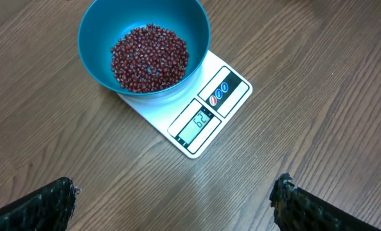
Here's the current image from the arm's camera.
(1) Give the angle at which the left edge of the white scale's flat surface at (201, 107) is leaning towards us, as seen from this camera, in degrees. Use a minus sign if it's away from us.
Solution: 10
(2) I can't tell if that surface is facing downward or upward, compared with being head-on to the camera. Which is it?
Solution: upward
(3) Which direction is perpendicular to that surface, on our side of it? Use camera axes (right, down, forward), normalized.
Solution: x=0.11, y=-0.18, z=-0.98
